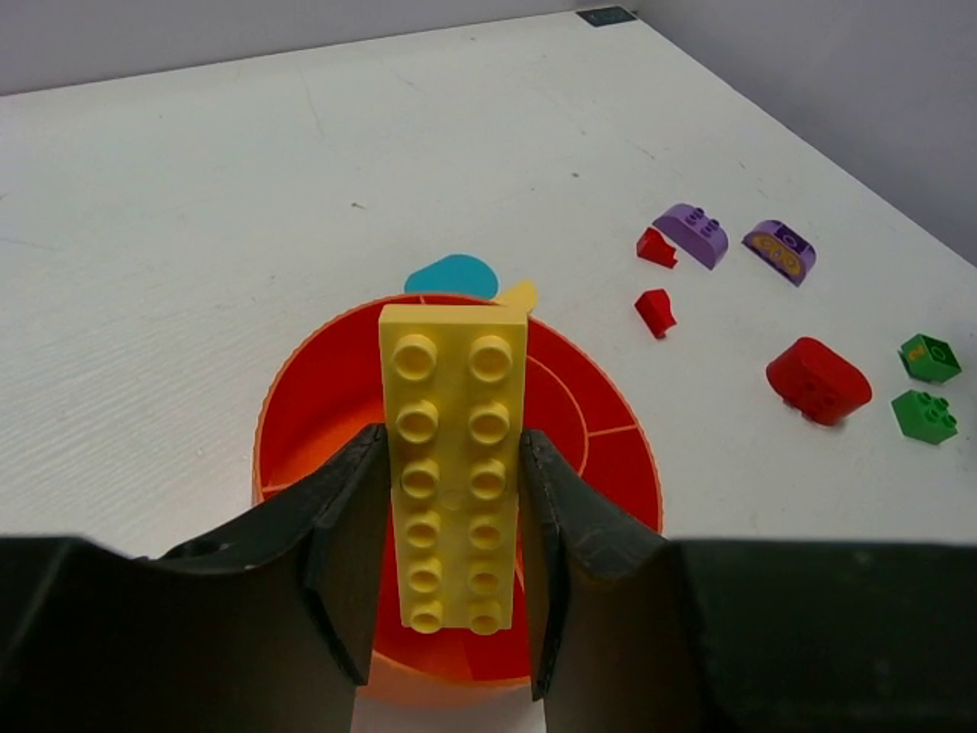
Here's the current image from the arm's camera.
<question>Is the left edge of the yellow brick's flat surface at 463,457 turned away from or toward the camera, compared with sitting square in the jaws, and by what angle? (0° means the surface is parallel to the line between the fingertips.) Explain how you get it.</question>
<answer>Normal (right, down, forward): (0.03, 0.40, -0.92)
Line between the fingertips: (1.00, 0.00, 0.01)
Result: 1° toward.</answer>
